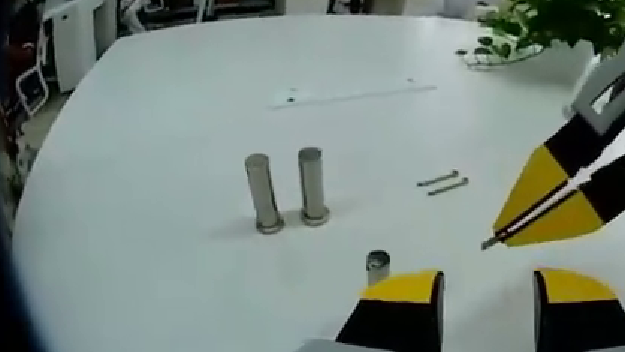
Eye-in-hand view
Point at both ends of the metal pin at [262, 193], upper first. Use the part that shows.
[255, 153] and [272, 233]
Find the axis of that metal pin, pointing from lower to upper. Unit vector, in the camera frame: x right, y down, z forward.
[-0.05, -0.79, -0.61]
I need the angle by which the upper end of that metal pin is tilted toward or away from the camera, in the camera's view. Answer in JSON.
{"direction": "toward", "degrees": 40}
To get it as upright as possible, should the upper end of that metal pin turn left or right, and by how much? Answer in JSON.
{"turn": "none", "degrees": 0}
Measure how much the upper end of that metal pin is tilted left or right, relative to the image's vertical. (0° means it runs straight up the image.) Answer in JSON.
{"direction": "left", "degrees": 12}
